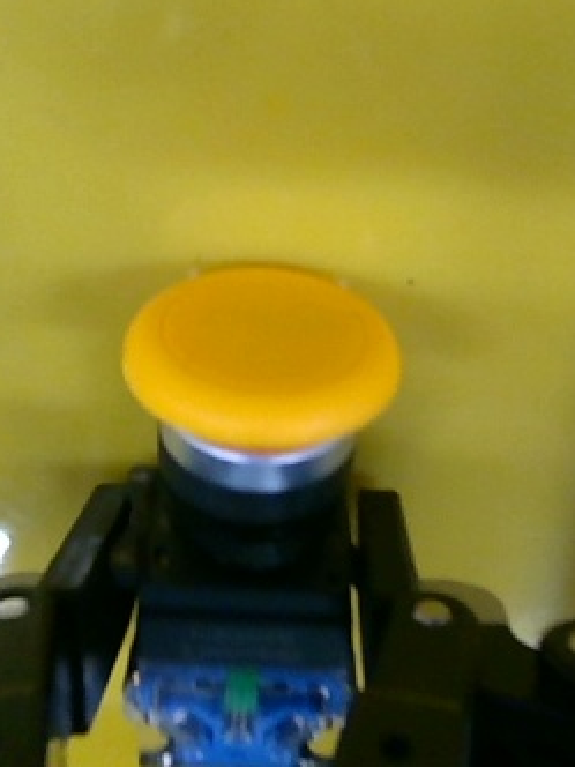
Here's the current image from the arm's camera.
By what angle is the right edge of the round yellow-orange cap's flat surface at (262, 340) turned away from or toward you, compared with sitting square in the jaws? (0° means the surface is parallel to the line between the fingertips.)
Away from me by 4°.
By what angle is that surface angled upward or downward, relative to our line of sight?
Upward by 47°.
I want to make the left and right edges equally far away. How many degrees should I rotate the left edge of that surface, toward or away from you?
Turn it away from me by 3°.
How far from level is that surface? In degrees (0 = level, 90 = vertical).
77°.
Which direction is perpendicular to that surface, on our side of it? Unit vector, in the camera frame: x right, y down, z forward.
[0.05, -0.70, -0.71]
